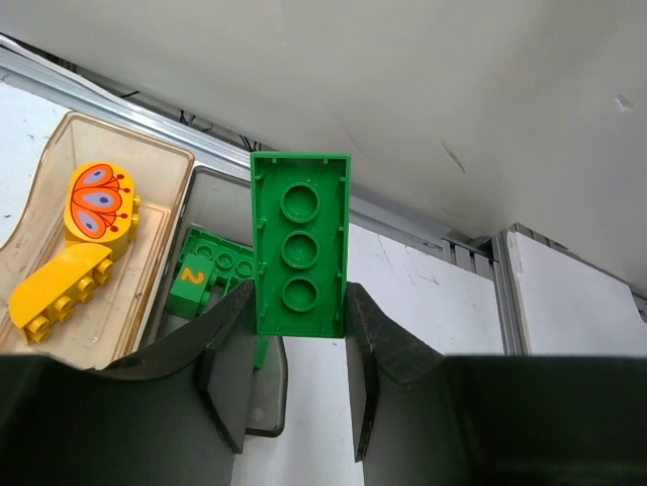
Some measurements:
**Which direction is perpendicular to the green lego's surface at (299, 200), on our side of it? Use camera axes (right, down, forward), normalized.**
(0.06, 0.24, -0.97)

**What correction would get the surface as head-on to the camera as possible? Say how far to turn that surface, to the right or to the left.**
0°

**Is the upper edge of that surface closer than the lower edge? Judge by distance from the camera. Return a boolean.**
true

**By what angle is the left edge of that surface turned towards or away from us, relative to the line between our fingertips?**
3° towards us

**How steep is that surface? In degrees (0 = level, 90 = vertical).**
50°

